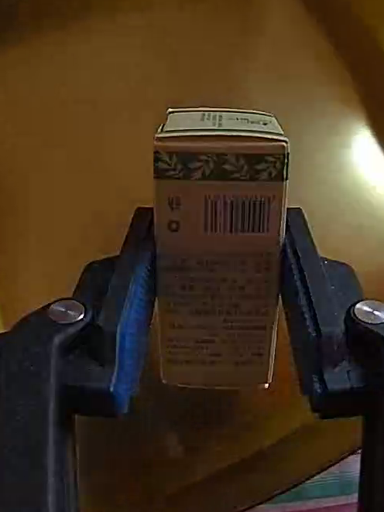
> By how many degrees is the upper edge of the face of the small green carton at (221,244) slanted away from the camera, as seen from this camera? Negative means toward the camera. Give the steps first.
Normal (right, down, forward): (-0.10, 0.40, -0.91)
Result: -22
